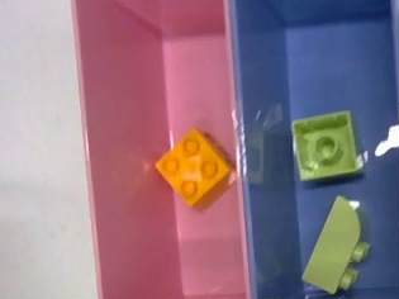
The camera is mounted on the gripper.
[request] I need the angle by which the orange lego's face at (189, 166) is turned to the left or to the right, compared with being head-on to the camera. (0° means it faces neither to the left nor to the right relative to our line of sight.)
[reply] Left by 29°
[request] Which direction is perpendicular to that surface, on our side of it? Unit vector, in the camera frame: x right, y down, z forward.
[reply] x=-0.47, y=-0.12, z=-0.87
